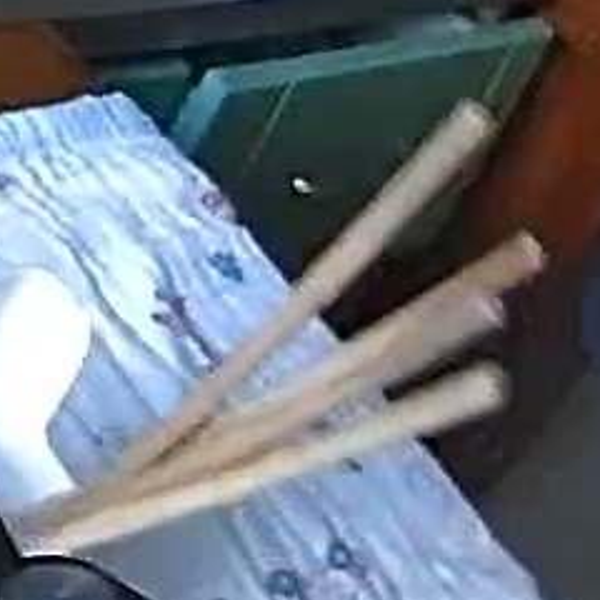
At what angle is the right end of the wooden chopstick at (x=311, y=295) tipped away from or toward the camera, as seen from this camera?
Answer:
toward the camera by 25°
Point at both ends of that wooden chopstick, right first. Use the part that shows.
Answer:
(x=485, y=110) and (x=124, y=470)
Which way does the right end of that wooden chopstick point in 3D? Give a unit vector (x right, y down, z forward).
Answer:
(0.66, -0.62, -0.42)
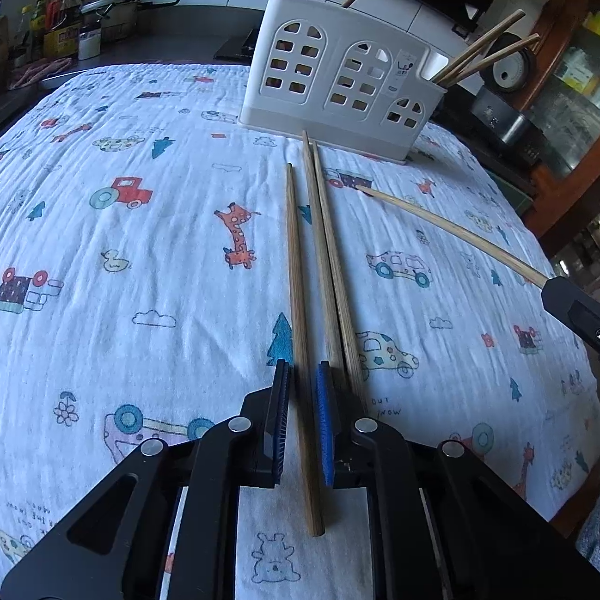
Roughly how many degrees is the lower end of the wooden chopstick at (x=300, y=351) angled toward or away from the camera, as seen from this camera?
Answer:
toward the camera by 31°
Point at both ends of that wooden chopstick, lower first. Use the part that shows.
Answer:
(x=314, y=536) and (x=288, y=163)
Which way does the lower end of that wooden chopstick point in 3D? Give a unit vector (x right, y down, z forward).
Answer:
(0.06, 0.87, -0.49)
